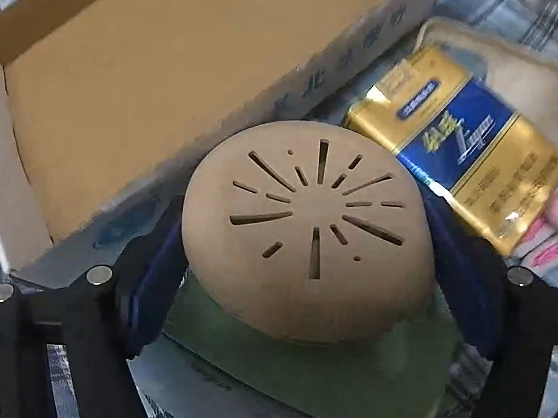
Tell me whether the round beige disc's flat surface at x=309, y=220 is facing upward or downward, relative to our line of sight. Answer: Up.
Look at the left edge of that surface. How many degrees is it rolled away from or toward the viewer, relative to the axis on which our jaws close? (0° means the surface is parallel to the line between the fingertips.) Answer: 4 degrees toward.
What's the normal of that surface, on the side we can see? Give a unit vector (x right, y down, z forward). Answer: x=0.02, y=-0.47, z=-0.88
